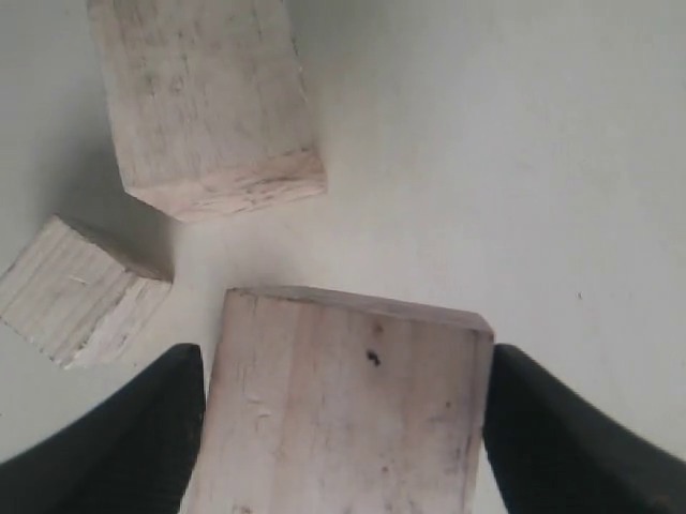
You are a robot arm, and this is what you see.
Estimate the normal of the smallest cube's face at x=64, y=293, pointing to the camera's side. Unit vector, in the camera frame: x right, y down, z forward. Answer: [-0.03, -0.12, -0.99]
